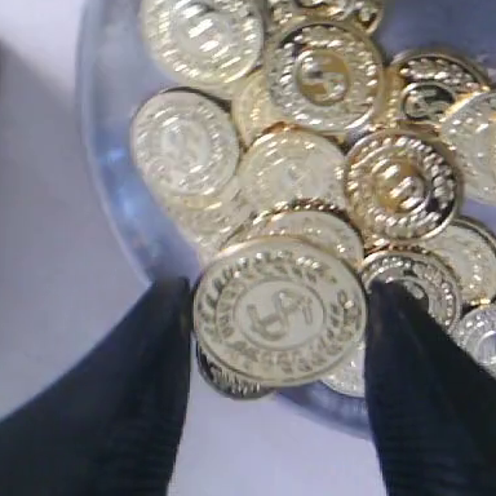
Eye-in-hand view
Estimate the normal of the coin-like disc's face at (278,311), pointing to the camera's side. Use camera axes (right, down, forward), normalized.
x=-0.02, y=0.45, z=-0.89
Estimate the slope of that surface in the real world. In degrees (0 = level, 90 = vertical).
18°
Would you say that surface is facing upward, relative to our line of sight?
no
